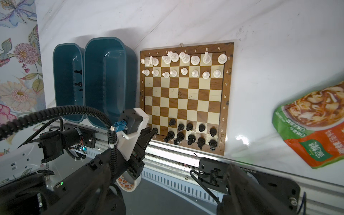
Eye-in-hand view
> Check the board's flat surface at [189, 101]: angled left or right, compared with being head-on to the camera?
left
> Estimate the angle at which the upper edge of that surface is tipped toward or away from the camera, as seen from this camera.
toward by 6°
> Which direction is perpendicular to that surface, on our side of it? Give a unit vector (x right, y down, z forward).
[-0.36, 0.15, -0.92]
